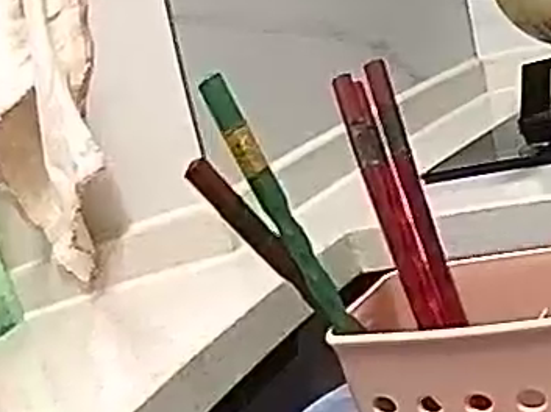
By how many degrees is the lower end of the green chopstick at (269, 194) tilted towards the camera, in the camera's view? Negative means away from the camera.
-1

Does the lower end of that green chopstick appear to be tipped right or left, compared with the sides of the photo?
right

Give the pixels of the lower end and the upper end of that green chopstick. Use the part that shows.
(337, 312) and (206, 76)

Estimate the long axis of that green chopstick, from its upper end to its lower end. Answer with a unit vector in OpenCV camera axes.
(0.52, 0.85, 0.03)

